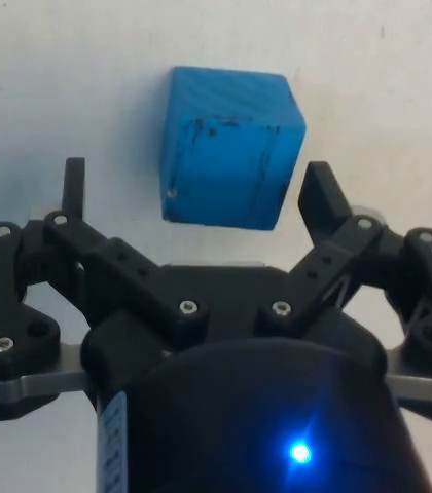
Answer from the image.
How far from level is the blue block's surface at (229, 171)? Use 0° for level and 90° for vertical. 3°
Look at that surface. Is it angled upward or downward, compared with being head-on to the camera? Down
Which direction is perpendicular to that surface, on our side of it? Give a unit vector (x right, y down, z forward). (0.06, 0.59, -0.80)
